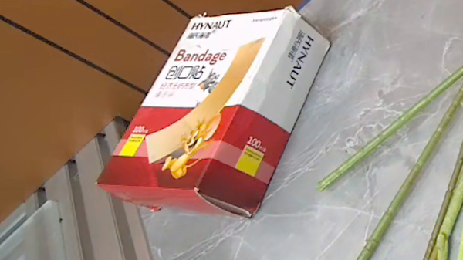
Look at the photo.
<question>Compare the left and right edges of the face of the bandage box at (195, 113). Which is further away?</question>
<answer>left</answer>
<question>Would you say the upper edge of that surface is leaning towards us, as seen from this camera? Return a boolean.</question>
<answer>false</answer>
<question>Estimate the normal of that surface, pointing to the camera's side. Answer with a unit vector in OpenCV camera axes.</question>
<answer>(-0.70, -0.45, -0.55)</answer>
